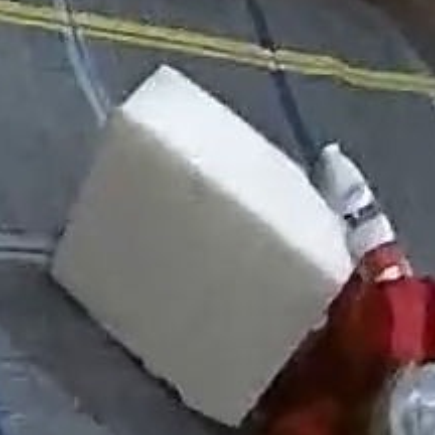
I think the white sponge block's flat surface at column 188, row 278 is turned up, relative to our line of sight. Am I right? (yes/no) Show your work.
Normal (right, down, forward): [-0.43, 0.50, -0.75]
Result: No
